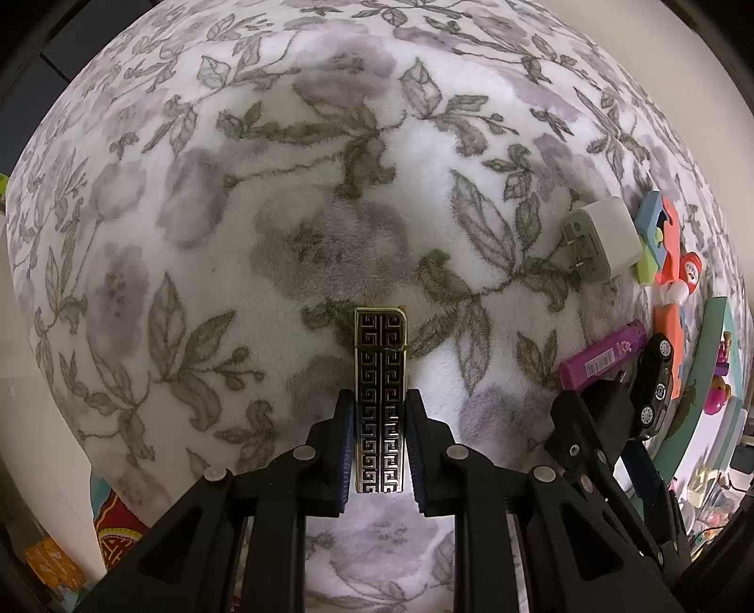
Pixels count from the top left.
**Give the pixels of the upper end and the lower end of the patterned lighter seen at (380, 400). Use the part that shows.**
(379, 307) and (380, 493)

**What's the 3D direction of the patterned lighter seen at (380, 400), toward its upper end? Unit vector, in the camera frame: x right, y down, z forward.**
x=-0.01, y=-1.00, z=0.05

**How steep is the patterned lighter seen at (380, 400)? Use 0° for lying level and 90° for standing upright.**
1 degree

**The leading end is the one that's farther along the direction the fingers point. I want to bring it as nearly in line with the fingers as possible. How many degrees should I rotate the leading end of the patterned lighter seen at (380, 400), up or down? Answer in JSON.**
{"turn": "down", "degrees": 75}

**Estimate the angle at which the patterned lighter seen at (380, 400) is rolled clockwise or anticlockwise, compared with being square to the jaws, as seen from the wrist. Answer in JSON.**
{"direction": "anticlockwise", "degrees": 1}

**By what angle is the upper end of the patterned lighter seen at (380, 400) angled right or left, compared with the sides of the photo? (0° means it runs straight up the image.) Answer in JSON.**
{"direction": "none", "degrees": 0}

